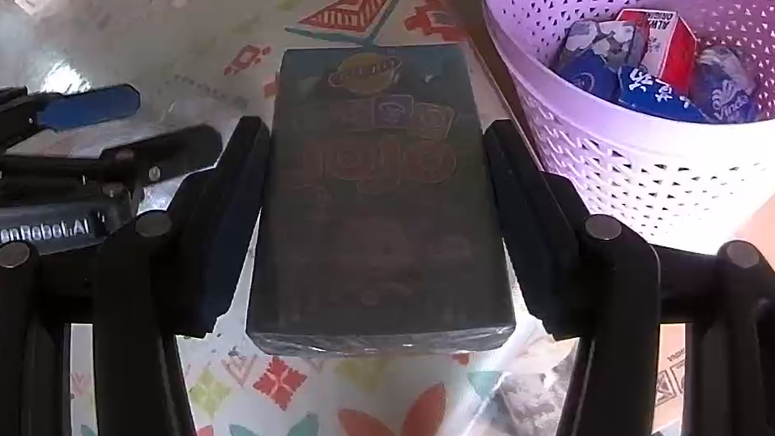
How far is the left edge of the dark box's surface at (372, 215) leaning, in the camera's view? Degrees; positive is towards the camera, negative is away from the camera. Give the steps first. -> Normal (right, down, forward): (-0.03, -0.47, -0.88)
Result: -4
